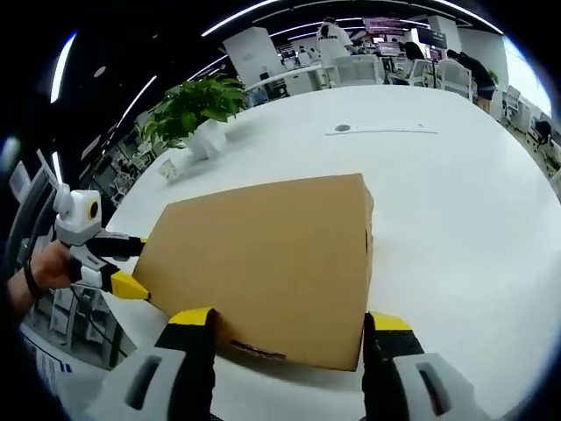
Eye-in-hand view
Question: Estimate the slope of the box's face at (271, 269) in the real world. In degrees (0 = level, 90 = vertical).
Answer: 1 deg

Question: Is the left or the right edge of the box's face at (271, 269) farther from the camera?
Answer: Left

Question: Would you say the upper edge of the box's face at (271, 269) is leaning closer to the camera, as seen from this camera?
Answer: No

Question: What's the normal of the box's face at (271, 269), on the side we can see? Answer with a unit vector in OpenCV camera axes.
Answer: x=-0.35, y=-0.66, z=-0.66

